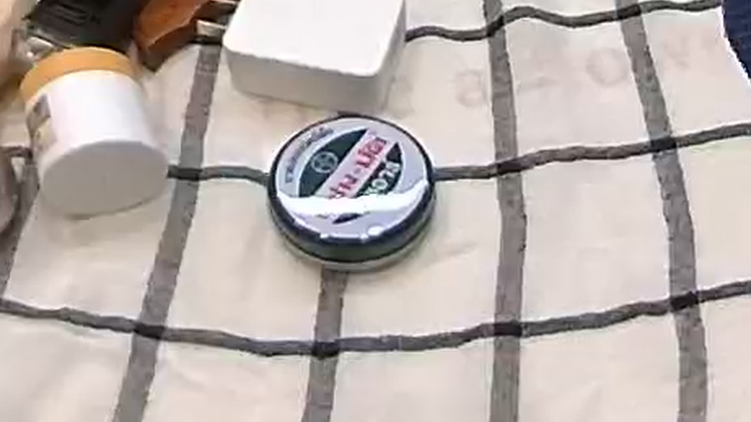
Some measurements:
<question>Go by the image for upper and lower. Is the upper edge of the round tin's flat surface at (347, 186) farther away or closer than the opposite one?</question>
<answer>Farther away.</answer>
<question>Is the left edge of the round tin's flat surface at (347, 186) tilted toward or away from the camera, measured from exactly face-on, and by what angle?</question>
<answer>4° away.</answer>
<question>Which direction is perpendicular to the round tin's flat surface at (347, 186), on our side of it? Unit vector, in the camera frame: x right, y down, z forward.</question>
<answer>(-0.03, -0.51, -0.86)</answer>
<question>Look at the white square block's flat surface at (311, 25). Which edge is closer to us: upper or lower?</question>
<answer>Lower.</answer>
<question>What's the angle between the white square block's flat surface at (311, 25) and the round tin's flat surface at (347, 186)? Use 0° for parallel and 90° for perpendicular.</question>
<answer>1°.</answer>
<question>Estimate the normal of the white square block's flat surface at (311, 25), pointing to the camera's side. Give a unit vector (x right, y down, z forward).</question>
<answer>(-0.02, -0.51, -0.86)</answer>
